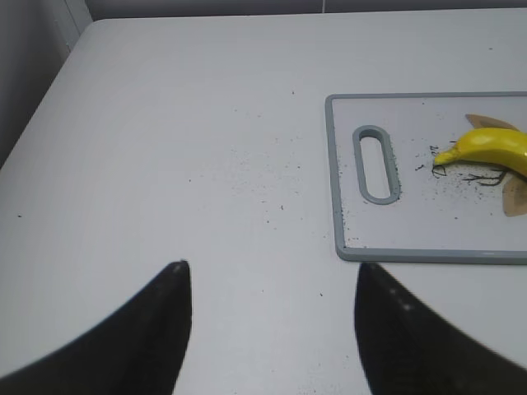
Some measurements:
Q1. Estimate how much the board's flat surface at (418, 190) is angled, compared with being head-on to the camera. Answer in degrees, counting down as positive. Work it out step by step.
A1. Normal (right, down, forward): x=-0.06, y=-0.60, z=-0.80
Result: -39

